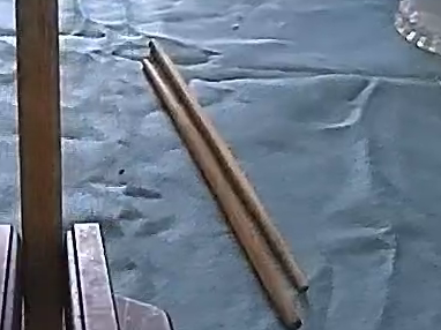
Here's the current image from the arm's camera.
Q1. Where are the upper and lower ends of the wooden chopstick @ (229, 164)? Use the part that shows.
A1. (150, 40) and (304, 290)

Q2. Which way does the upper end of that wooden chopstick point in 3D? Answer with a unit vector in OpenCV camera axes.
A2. x=-0.39, y=-0.64, z=0.67

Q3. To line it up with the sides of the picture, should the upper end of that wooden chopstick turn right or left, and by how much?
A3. Turn it right by 32°.

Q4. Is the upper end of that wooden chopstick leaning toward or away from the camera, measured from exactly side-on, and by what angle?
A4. Away from the camera by 44°.

